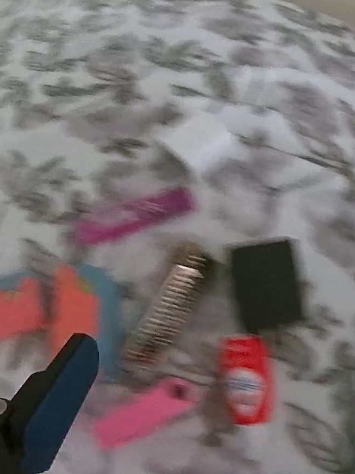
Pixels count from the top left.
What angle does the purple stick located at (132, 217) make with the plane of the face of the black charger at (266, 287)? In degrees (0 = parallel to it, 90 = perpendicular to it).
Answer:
2 degrees
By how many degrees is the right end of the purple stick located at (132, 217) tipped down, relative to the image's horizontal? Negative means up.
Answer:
-20
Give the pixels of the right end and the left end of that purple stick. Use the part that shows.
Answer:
(191, 196) and (72, 238)
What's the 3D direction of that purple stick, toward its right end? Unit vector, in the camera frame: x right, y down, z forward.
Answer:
x=0.95, y=-0.32, z=0.02
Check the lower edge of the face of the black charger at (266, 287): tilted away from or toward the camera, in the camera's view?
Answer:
Toward
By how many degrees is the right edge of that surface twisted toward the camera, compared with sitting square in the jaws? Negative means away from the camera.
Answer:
-6
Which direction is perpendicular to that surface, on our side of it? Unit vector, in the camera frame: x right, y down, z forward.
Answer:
x=-0.04, y=-0.28, z=-0.96
